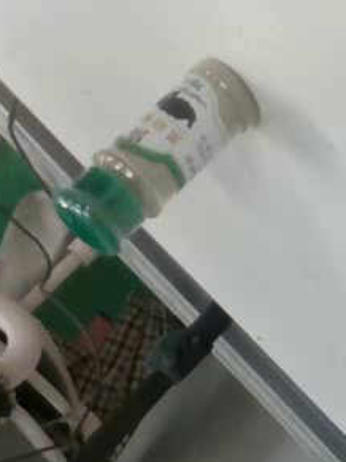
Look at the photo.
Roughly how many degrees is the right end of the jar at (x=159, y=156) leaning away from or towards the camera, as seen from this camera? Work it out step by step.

Ends: right (x=242, y=79); left (x=75, y=234)
Axis, left to right (right, down, forward): [0.65, -0.66, 0.37]
Result: Away by 24 degrees.

